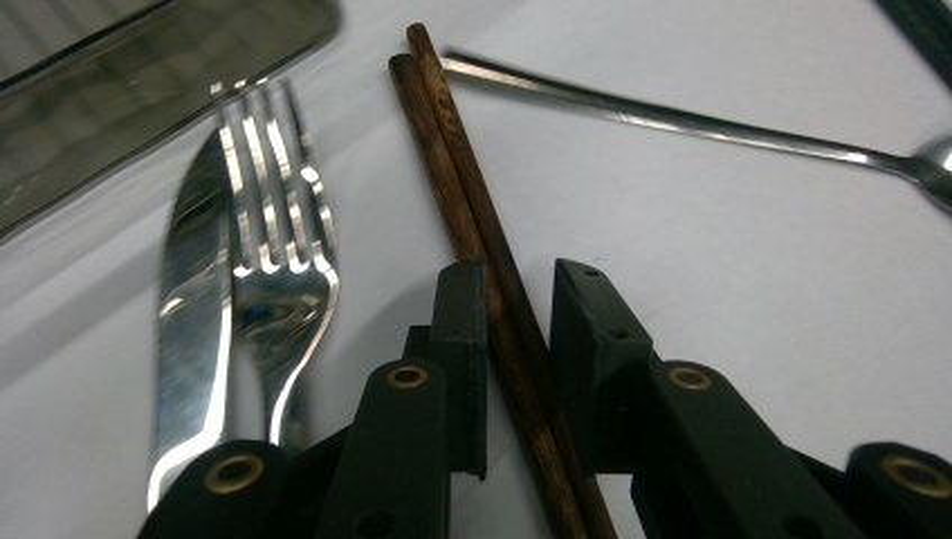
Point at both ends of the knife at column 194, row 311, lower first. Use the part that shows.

column 180, row 504 and column 209, row 132

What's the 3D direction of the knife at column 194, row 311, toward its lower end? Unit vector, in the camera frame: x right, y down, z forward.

[0.12, 0.94, -0.33]

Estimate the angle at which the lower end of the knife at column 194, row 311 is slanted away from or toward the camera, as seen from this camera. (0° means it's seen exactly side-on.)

Toward by 18°

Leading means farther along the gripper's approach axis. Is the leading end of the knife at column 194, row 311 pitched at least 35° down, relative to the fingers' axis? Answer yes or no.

No

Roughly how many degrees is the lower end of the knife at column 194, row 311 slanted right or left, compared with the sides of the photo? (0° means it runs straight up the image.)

Left by 4°

